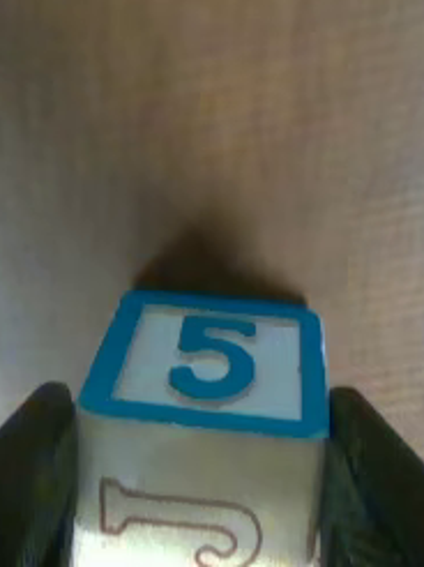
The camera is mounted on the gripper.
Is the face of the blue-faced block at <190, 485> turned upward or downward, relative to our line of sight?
Down.
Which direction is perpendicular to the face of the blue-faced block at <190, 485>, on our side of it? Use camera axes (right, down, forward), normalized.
x=-0.07, y=0.32, z=-0.95
